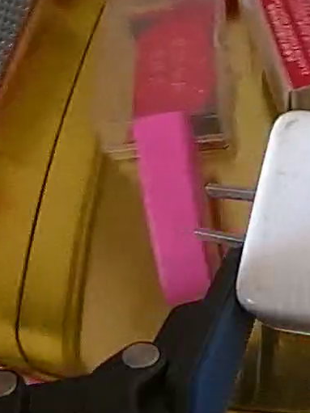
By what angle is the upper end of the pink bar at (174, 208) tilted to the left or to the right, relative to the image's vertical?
To the left by 7 degrees
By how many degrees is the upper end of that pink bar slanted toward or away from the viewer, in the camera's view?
Away from the viewer by 17 degrees
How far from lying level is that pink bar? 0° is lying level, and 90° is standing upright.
3 degrees
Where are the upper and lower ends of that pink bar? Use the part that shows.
(164, 112) and (189, 303)
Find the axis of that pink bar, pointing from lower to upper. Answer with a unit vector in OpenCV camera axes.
[-0.10, -0.95, 0.29]
